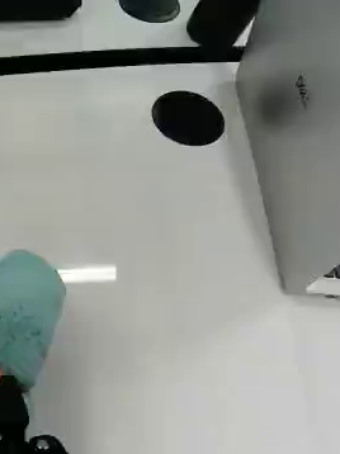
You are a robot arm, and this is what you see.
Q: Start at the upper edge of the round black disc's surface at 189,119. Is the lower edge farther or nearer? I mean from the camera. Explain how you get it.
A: Normal (right, down, forward): (0.48, -0.48, -0.73)
Result: nearer
